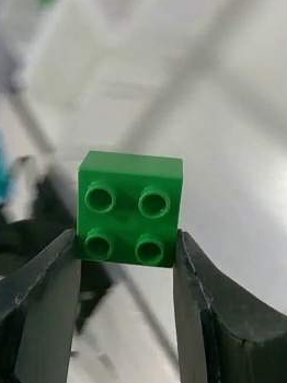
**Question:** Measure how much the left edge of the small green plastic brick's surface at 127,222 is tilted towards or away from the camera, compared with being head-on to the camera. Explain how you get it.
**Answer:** Normal (right, down, forward): (-0.05, 0.30, -0.95)
Result: 5° away from the camera.

